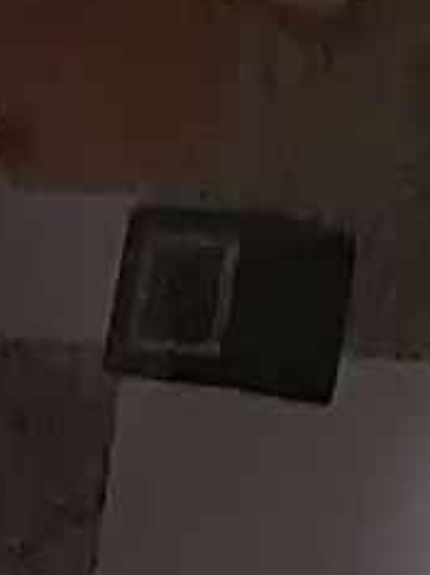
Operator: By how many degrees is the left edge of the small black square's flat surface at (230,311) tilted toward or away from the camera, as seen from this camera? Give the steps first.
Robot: Normal (right, down, forward): x=-0.05, y=-0.01, z=-1.00
Result: away by 2 degrees
